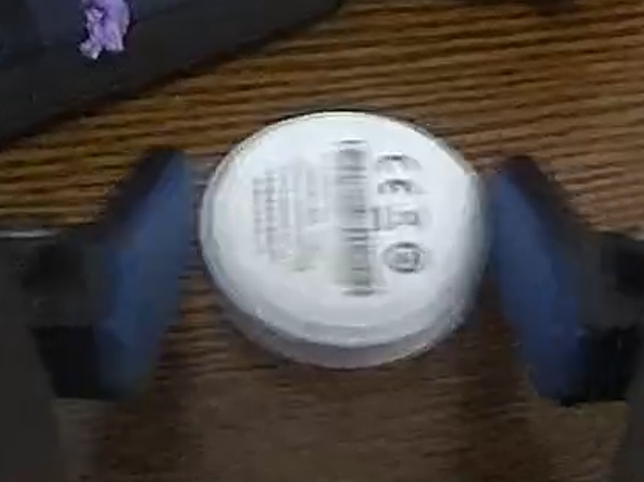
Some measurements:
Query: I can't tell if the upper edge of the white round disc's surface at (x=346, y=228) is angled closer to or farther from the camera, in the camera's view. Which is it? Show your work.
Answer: Normal (right, down, forward): (0.01, -0.48, -0.88)
Result: Farther from the camera.
